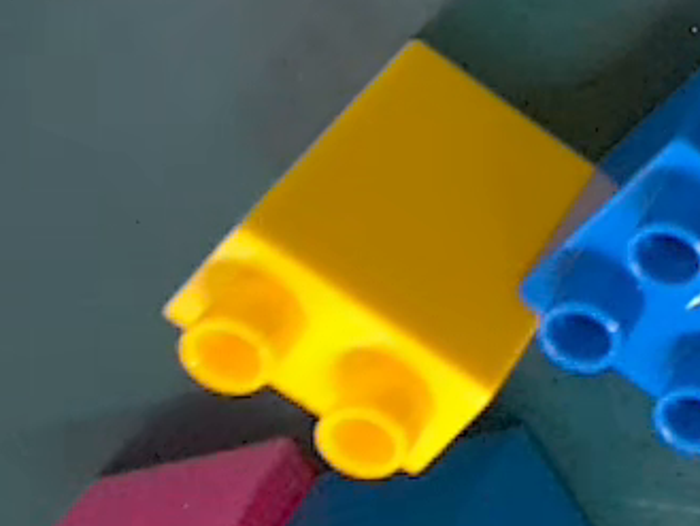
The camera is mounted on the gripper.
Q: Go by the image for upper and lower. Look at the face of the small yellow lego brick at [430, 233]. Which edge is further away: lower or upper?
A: upper
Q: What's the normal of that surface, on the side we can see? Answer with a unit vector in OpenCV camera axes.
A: [0.34, -0.38, -0.86]
